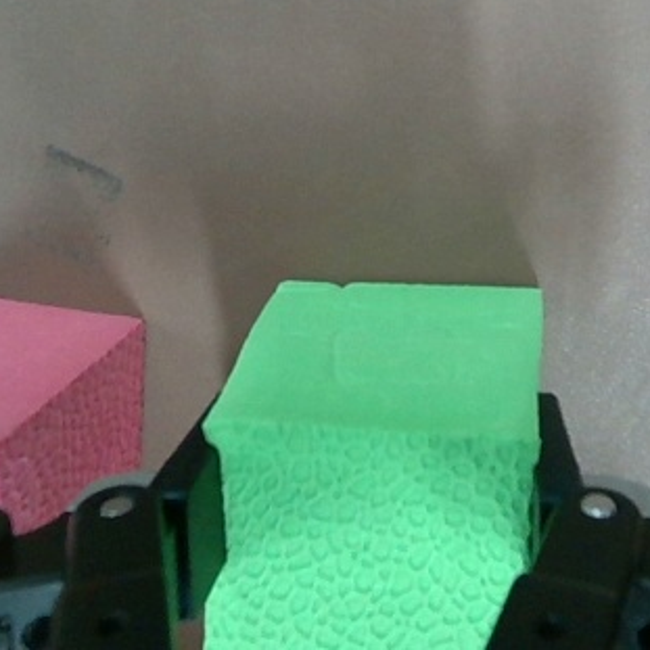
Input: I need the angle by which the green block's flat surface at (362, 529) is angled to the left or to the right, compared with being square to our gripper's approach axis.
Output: to the left by 6°
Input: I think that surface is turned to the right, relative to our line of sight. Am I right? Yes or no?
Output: no
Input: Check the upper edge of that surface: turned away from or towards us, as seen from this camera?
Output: towards us
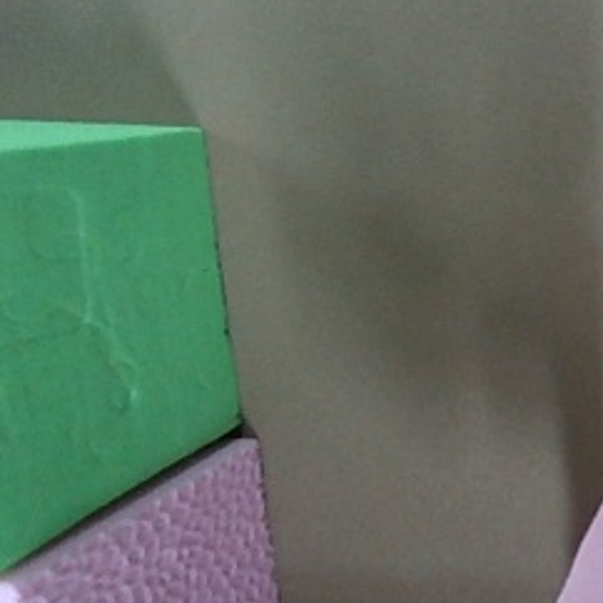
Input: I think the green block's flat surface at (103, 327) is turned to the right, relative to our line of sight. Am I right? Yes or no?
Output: yes
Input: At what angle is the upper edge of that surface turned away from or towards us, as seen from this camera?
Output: towards us by 2°
